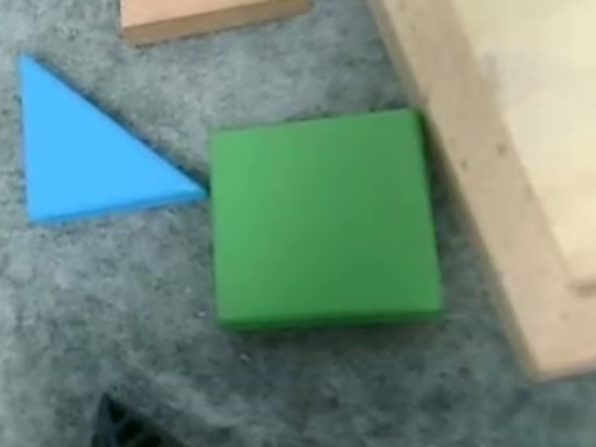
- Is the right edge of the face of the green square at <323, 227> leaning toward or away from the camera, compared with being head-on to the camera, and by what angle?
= away from the camera by 2°
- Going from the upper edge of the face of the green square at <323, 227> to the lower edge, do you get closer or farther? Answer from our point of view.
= closer
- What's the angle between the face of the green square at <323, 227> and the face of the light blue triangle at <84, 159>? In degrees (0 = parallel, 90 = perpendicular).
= 2°
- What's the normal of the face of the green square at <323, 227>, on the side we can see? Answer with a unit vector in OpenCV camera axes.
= (0.01, -0.30, -0.95)
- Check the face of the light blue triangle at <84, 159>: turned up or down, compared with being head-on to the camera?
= up
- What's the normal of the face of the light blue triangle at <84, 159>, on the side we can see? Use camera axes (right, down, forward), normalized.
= (0.04, -0.28, -0.96)
